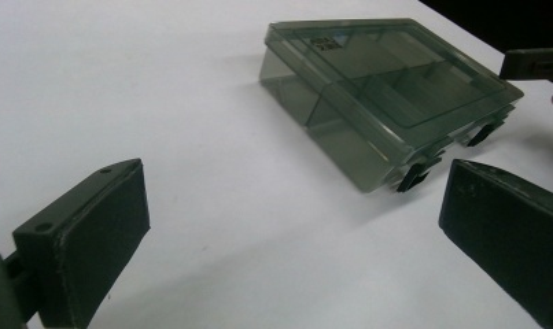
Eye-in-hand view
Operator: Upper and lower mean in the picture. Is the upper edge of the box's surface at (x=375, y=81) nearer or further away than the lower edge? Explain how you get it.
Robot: Normal (right, down, forward): [0.31, -0.66, -0.69]
Result: Further away
